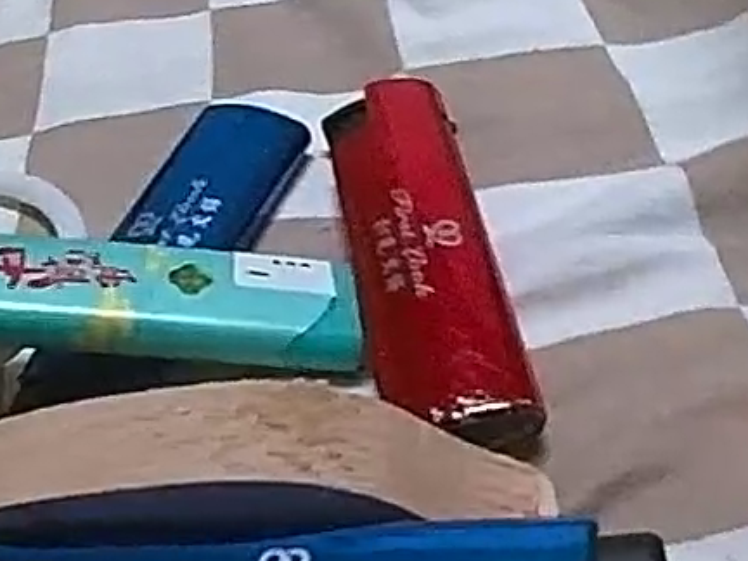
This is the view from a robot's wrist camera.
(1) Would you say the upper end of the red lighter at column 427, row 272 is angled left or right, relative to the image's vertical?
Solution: Left.
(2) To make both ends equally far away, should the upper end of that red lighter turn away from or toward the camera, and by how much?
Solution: Turn it toward the camera by 46 degrees.
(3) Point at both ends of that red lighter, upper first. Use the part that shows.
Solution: column 375, row 80 and column 479, row 464
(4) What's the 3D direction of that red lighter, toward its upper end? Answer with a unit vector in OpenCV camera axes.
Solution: [-0.16, -0.70, 0.70]
